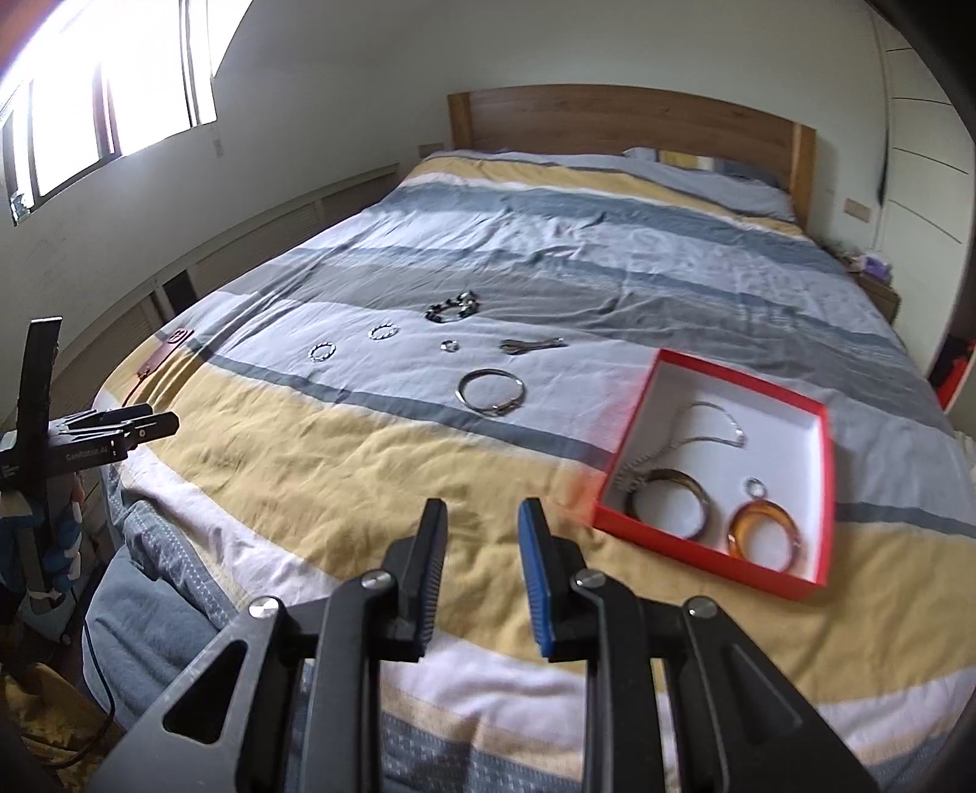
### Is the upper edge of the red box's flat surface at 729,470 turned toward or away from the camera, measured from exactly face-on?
away from the camera

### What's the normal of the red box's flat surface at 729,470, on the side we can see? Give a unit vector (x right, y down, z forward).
(-0.12, -0.72, -0.68)

